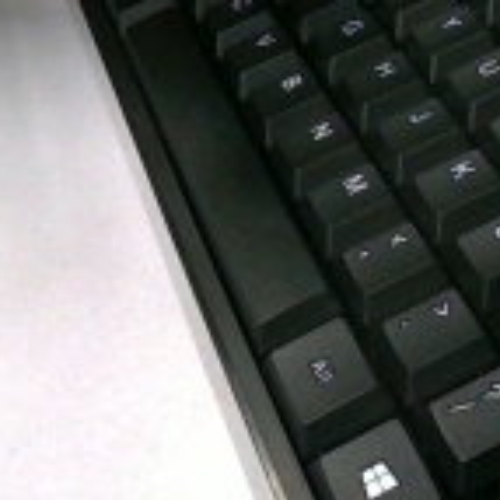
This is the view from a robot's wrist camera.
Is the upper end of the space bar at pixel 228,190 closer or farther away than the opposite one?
farther away

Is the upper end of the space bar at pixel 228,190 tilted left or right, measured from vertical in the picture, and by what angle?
25 degrees left

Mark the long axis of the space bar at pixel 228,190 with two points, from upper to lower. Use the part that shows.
147,15 and 297,339

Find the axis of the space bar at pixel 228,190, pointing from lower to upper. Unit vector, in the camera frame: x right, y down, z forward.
(-0.27, -0.62, 0.73)

